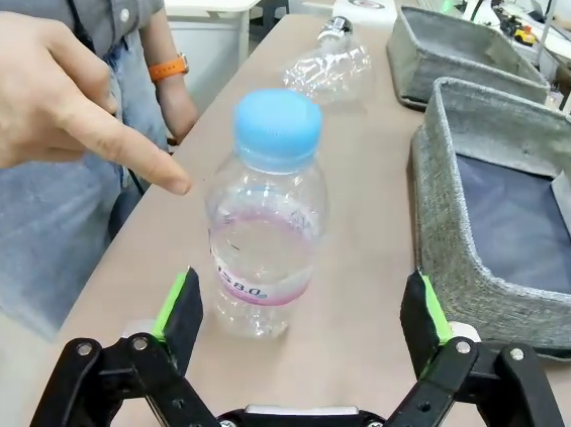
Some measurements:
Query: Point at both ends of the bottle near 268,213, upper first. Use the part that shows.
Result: 284,89 and 253,337
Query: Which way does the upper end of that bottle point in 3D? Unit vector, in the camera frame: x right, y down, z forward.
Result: (0.12, -0.76, -0.64)
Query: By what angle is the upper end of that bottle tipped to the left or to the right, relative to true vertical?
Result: 5° right
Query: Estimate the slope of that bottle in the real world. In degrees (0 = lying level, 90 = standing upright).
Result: 83°
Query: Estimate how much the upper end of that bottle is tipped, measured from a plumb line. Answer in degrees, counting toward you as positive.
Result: -6
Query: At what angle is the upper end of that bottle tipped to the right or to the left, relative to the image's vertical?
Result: 7° right
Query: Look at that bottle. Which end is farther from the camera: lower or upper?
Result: lower
